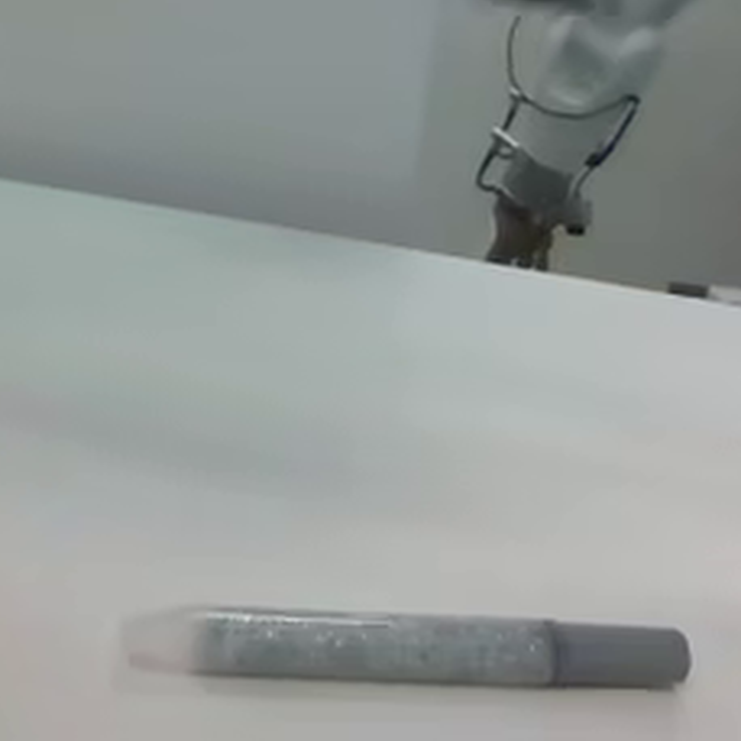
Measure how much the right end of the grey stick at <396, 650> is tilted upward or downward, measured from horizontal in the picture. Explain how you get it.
Ends: right <692, 660>; left <121, 639>
Result: Downward by 2°.
